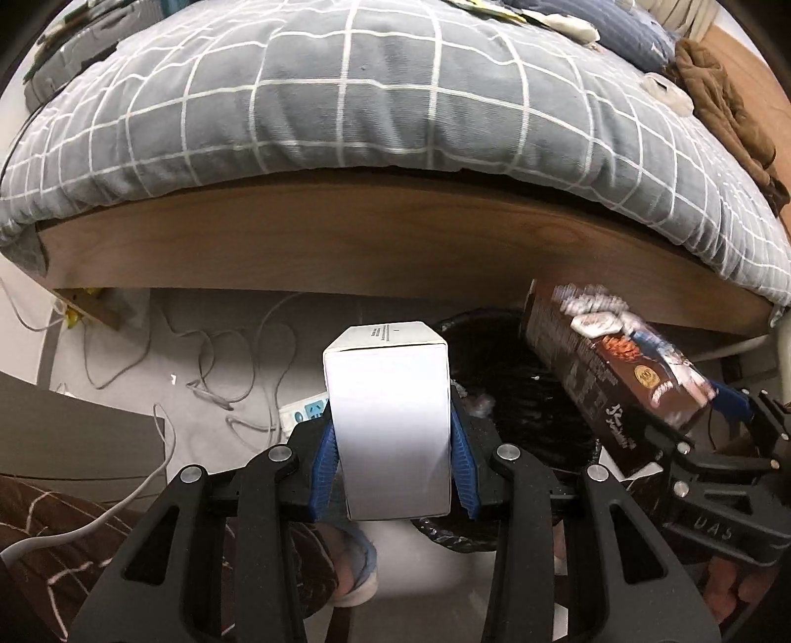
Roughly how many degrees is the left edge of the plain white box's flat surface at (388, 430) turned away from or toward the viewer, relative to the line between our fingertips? toward the viewer by 1 degree
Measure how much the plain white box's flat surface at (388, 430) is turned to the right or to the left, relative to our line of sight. to the right by 1 degree
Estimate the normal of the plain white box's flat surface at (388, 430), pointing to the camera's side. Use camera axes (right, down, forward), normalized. [0.03, 0.05, -1.00]
